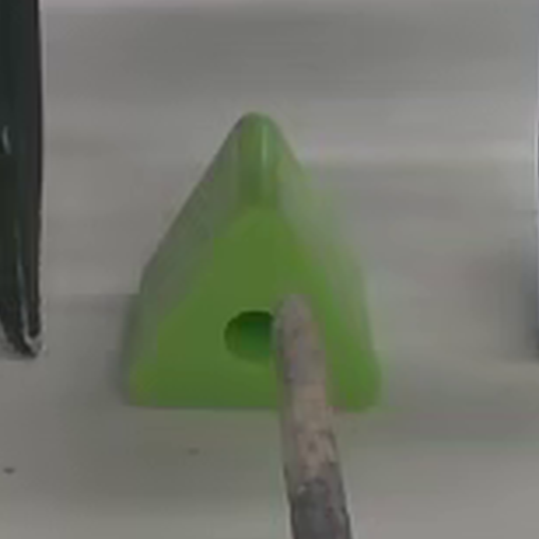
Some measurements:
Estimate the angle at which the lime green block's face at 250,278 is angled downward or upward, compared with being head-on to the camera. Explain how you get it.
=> Normal (right, down, forward): (-0.02, 0.37, -0.93)
Result: downward by 22°
